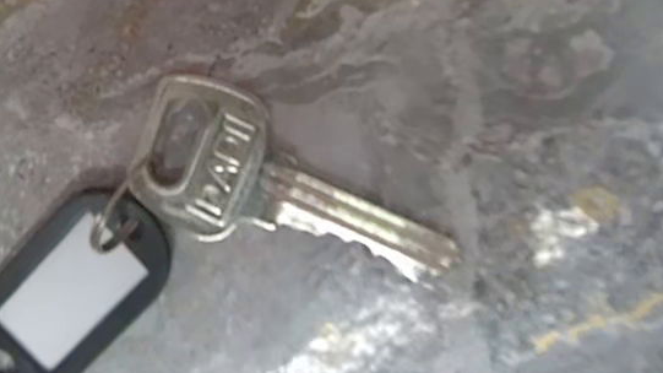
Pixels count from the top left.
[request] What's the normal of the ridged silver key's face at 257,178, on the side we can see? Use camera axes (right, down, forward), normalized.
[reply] [-0.05, 0.37, -0.93]
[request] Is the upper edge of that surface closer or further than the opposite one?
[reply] closer
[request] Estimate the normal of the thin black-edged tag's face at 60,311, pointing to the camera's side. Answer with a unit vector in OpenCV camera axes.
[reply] [-0.05, 0.38, -0.92]
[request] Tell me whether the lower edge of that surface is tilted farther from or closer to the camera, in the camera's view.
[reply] farther from the camera
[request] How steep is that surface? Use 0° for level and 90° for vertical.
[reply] 0°
